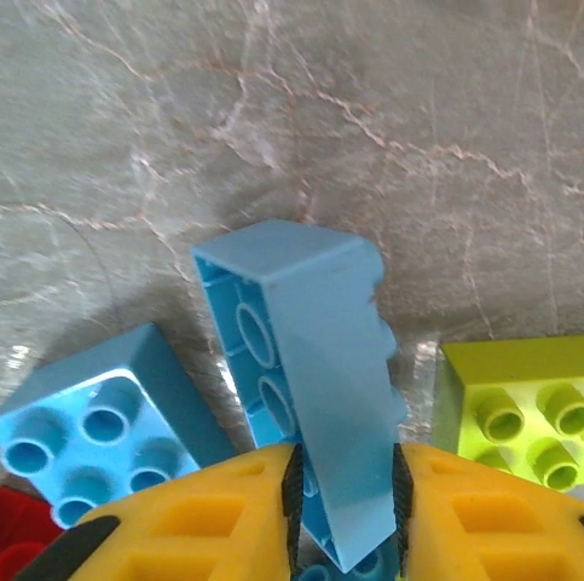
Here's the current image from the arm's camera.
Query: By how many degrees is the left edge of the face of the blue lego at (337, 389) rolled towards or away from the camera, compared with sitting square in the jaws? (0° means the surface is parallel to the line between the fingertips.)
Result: Towards by 30°
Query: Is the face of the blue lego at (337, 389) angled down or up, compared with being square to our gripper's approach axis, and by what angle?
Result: Up by 6°
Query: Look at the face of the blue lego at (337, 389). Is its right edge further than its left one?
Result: Yes
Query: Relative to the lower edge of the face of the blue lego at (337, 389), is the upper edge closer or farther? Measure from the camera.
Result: Closer
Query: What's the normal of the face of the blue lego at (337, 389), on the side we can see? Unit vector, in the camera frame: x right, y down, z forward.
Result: x=0.41, y=0.30, z=-0.86
